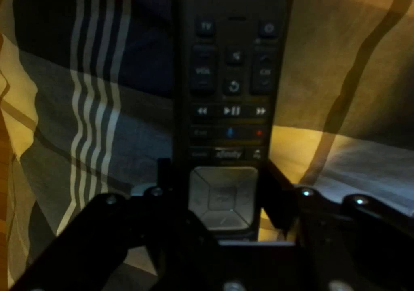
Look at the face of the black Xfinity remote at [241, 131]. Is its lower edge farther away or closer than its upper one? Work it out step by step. Normal (right, down, forward): [0.19, 0.30, -0.93]
Result: farther away
